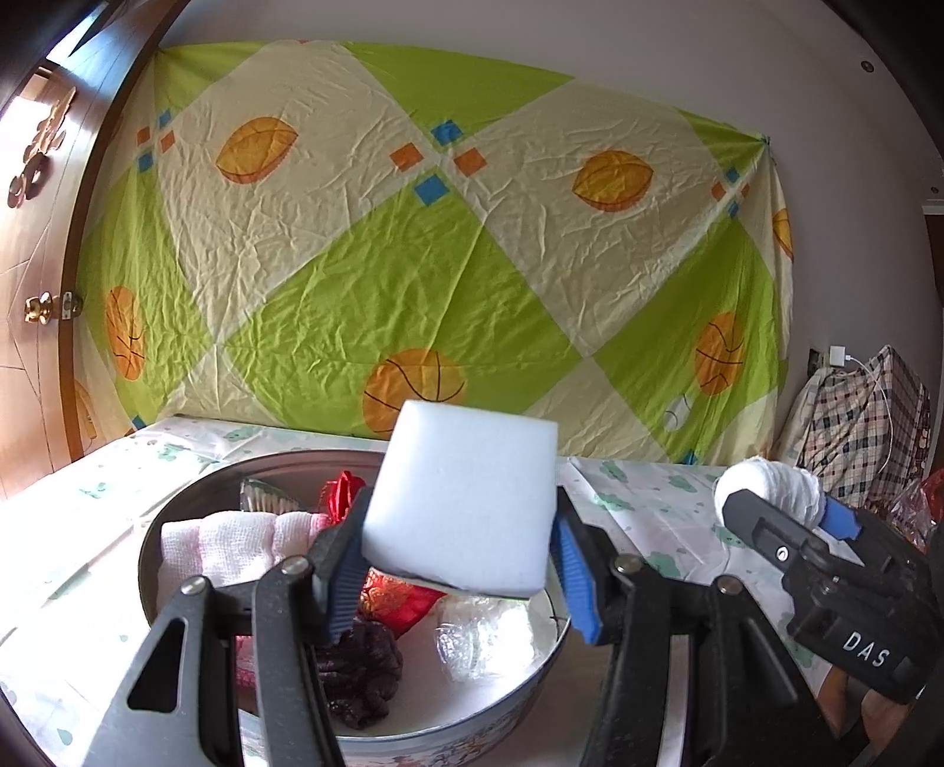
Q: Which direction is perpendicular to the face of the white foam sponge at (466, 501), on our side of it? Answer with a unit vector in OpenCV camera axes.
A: (0.08, -0.63, -0.77)
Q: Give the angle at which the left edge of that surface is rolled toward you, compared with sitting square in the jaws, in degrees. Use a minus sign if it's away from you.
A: 2
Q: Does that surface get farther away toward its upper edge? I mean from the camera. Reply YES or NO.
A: YES
